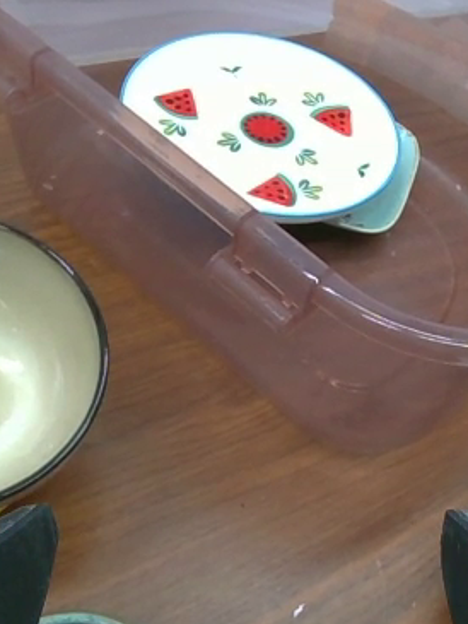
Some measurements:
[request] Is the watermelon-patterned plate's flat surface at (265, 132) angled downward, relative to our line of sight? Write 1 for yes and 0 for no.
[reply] 0
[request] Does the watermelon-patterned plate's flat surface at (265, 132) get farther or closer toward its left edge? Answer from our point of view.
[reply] closer
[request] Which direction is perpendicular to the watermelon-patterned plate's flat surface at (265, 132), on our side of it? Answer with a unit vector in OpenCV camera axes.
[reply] [0.12, -0.62, -0.78]
